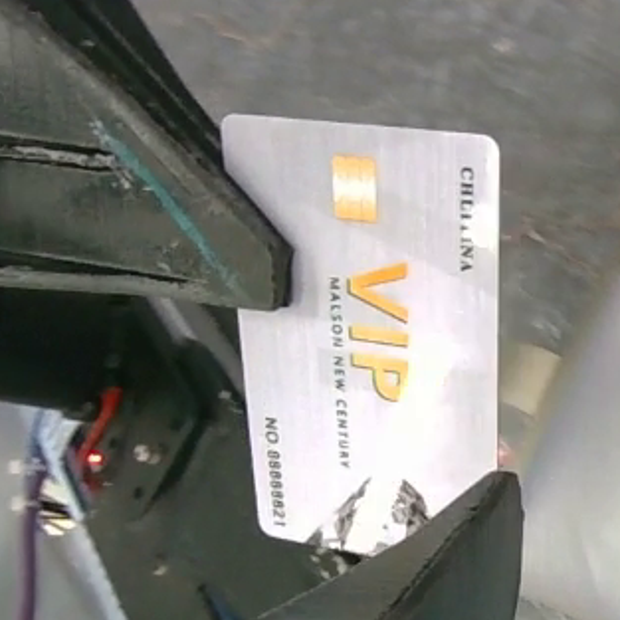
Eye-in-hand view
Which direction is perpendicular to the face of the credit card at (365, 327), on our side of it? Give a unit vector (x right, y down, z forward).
x=-0.56, y=0.23, z=-0.79
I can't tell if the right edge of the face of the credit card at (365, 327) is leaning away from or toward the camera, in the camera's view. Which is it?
Toward.
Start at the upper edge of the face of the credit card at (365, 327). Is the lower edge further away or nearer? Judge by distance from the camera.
Further away.
